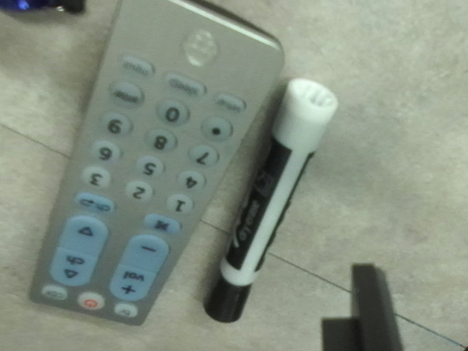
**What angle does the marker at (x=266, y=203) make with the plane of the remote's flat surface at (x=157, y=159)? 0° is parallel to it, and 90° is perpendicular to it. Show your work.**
Ends: upper (x=317, y=82); lower (x=217, y=320)
Axis, lower to upper (right, down, forward): (0.28, -0.74, -0.61)
Other normal: (-0.06, 0.65, -0.76)
Result: 2 deg

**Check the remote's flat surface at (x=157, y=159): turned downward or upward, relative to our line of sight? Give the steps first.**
Normal (right, down, forward): (-0.06, 0.65, -0.76)
Result: downward

